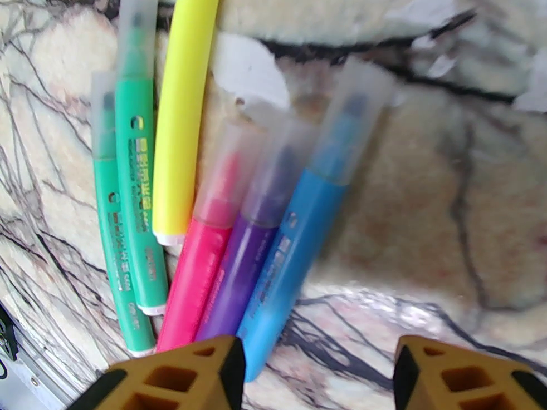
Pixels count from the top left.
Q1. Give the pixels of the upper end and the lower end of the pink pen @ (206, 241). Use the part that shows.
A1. (247, 123) and (172, 357)

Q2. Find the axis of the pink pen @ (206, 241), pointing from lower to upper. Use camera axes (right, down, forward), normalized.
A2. [0.35, -0.87, -0.35]

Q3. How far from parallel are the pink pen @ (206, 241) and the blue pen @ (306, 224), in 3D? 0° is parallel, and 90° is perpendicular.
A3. 2 deg

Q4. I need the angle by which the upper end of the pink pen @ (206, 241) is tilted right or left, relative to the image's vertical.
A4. 18 deg right

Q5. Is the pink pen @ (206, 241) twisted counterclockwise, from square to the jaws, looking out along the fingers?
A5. Nope

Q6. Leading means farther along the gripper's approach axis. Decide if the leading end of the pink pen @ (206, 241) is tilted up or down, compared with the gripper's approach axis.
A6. Up

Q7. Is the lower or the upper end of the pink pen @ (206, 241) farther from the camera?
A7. Lower

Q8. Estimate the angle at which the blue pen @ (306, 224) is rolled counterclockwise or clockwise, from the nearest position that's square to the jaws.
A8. 25 deg clockwise

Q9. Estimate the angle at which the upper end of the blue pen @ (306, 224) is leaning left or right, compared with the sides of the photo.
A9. 24 deg right

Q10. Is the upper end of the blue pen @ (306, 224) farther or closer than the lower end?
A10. Closer

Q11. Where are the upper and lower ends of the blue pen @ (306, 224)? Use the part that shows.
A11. (375, 65) and (236, 376)

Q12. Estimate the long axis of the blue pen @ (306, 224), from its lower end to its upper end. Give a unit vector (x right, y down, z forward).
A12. [0.36, -0.87, -0.33]

